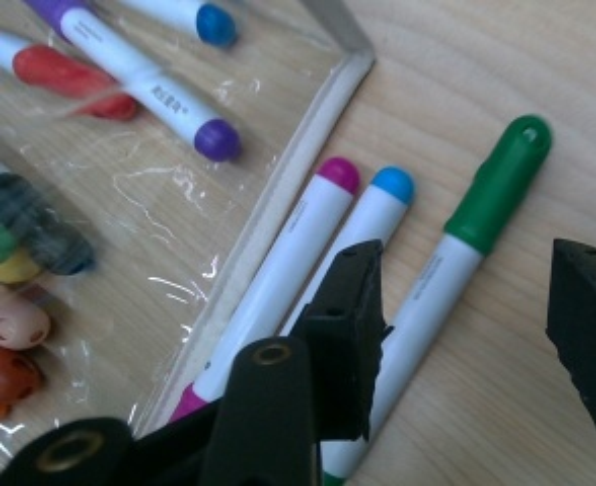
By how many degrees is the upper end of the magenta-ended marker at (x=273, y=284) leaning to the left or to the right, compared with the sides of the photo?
right by 32°
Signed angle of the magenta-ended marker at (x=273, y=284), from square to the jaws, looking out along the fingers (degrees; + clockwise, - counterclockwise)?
33
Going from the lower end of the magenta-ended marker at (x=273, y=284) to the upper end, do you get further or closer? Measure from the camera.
closer
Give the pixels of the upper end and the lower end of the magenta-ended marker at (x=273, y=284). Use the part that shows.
(x=349, y=162) and (x=185, y=426)
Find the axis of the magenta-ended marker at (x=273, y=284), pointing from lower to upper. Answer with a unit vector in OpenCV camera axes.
[0.51, -0.85, -0.09]
